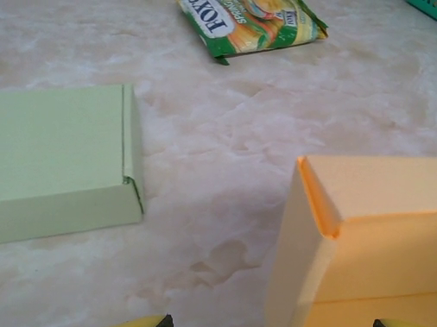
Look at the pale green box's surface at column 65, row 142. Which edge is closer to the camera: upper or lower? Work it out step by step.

Normal (right, down, forward): x=-0.01, y=-0.68, z=-0.73
Result: the lower edge

